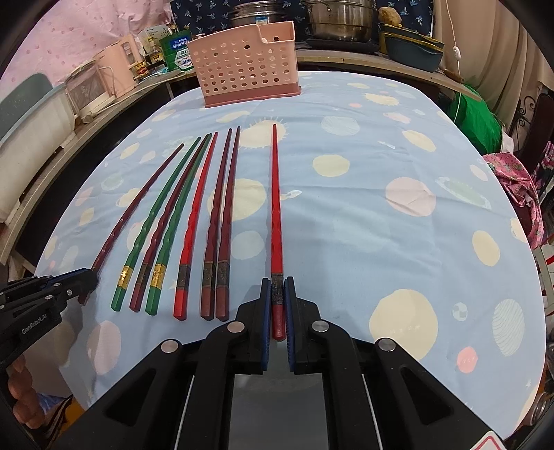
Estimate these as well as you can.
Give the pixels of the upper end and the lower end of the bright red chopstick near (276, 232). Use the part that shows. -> (274, 124) and (279, 341)
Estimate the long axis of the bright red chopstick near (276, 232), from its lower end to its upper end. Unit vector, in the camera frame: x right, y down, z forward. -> x=-0.02, y=-0.76, z=0.65
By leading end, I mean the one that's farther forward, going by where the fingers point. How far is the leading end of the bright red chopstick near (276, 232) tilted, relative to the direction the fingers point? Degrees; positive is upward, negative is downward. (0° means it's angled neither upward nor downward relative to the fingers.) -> 37
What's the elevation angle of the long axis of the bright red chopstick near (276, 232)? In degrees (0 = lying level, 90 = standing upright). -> 3°.
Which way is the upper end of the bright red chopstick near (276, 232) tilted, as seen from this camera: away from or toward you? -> Away from me.
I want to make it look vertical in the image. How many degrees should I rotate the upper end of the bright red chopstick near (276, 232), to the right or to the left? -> Turn it to the right by 1°.
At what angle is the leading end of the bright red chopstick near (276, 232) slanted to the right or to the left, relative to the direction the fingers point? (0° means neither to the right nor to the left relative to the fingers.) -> To the left by 2°.
